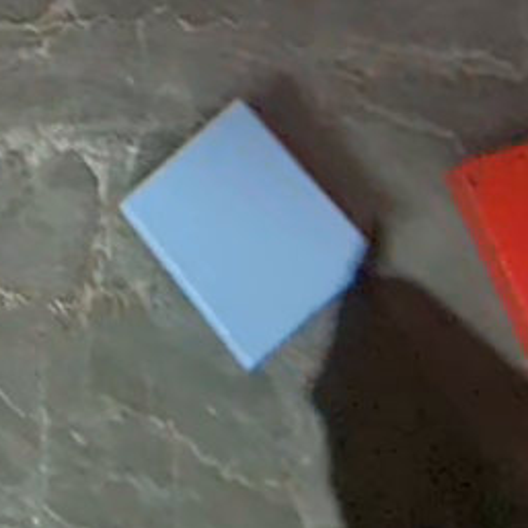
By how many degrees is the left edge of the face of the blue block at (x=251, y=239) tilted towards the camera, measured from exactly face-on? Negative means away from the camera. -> 2
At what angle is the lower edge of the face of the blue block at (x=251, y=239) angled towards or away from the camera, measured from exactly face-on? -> towards the camera by 6°
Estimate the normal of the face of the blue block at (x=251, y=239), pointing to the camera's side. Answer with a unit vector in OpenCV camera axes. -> (0.04, -0.09, -1.00)
